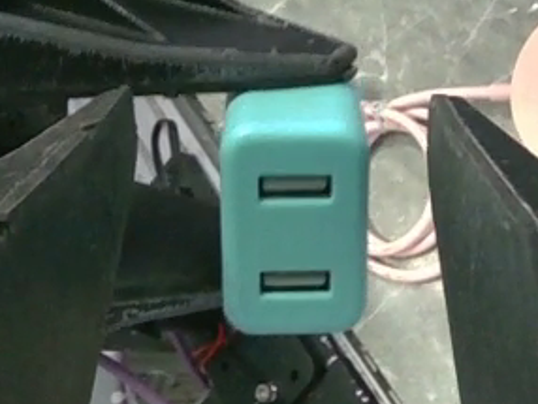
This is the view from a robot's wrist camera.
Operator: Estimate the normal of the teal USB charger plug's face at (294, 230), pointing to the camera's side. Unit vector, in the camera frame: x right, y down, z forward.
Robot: (-0.09, 0.42, -0.90)
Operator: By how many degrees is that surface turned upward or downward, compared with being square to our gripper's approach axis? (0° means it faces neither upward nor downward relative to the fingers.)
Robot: Upward by 39 degrees.
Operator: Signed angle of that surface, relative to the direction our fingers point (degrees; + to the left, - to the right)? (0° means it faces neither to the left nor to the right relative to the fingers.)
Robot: 2
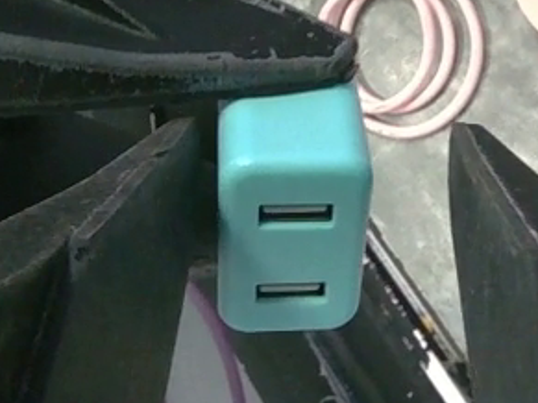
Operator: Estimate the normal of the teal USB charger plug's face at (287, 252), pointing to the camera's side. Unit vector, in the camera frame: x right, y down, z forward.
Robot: (-0.03, 0.62, -0.78)
